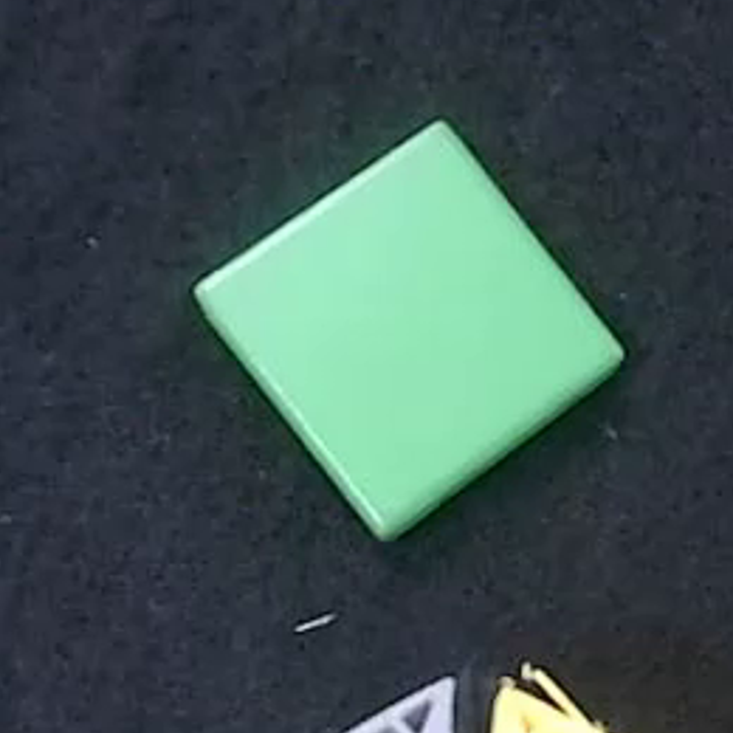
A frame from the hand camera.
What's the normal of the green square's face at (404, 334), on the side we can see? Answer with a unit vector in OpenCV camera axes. (-0.03, -0.23, -0.97)
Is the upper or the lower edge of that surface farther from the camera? upper
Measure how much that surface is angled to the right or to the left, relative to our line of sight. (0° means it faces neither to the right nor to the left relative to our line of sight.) 0°
